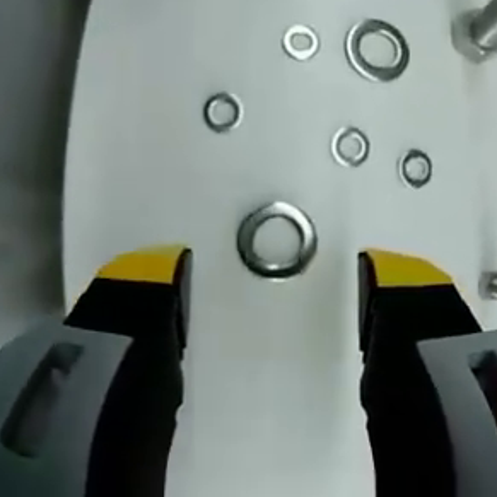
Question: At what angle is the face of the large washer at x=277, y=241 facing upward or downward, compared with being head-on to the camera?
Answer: 5 degrees down

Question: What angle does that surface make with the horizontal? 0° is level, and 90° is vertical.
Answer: 0 degrees

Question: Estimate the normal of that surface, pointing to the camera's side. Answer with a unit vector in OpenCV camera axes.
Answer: x=-0.01, y=0.10, z=-1.00

